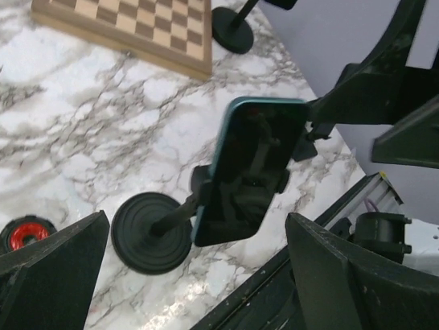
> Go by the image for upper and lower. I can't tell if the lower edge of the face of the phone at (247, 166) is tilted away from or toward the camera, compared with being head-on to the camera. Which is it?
Away from the camera
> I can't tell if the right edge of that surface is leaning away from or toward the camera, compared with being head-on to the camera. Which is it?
Away from the camera
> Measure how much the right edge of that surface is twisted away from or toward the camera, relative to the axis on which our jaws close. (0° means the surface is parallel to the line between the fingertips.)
20° away from the camera
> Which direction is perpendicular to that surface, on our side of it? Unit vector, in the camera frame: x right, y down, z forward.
x=0.37, y=0.60, z=-0.71
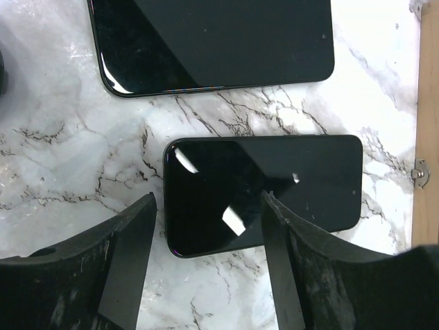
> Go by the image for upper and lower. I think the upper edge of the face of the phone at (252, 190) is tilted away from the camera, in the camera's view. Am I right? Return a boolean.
False
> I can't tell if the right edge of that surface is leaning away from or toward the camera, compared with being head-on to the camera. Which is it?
Away from the camera
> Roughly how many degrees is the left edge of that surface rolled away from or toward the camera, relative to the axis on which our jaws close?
20° toward the camera
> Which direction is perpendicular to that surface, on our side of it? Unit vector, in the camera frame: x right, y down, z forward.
x=0.35, y=0.10, z=-0.93
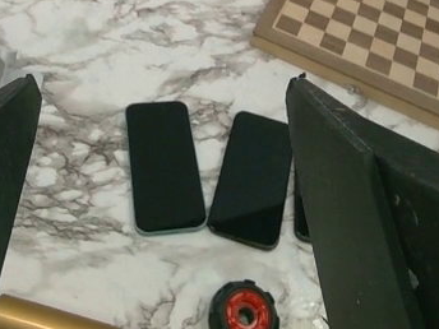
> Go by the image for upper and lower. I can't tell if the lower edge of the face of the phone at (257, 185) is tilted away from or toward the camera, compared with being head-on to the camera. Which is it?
Toward the camera
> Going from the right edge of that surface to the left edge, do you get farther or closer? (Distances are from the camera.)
Closer
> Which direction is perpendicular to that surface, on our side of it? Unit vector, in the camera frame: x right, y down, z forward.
x=0.18, y=-0.47, z=-0.86
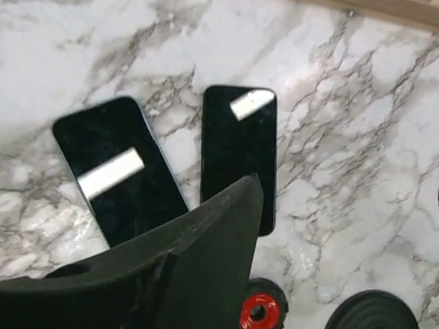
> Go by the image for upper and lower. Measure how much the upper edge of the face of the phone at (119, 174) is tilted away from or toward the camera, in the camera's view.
0°
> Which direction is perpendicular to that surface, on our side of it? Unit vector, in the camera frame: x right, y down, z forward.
x=0.11, y=-0.02, z=-0.99
